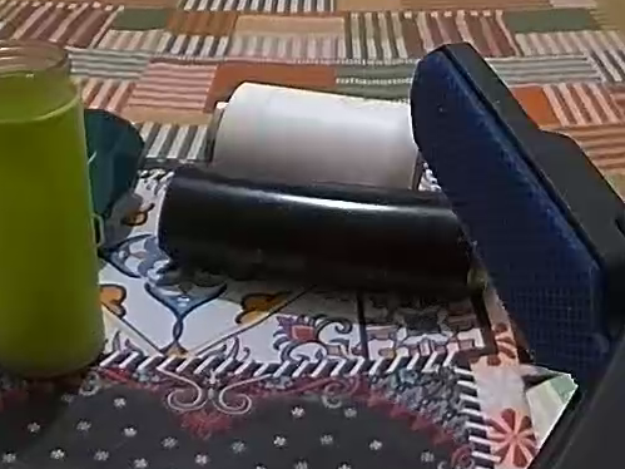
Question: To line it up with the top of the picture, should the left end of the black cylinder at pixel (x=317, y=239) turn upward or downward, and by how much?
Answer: Turn it 7 degrees down.

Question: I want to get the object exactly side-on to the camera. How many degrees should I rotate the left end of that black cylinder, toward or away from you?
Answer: Turn it 7 degrees toward me.

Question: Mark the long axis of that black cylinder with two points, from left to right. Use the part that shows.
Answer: (x=159, y=213) and (x=475, y=254)

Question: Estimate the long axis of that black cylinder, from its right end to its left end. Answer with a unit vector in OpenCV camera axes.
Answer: [-0.98, -0.16, 0.13]

